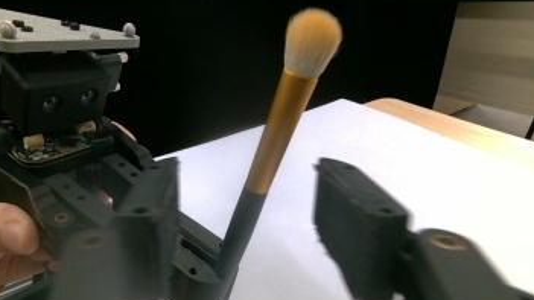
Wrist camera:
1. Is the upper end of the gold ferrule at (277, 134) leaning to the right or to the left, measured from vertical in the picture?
right
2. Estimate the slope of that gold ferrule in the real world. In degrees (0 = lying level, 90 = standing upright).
68°
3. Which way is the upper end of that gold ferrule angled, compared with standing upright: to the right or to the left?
right
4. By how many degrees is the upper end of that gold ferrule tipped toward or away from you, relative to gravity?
1° toward
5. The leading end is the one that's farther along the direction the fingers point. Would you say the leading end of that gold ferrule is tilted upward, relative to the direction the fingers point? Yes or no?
no
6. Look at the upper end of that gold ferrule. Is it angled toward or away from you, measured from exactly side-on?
toward
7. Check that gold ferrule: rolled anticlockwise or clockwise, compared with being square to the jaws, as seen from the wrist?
clockwise
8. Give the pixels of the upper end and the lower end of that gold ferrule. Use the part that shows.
(299, 73) and (255, 192)
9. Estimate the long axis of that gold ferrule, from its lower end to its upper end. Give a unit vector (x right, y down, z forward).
x=0.30, y=-0.83, z=-0.47
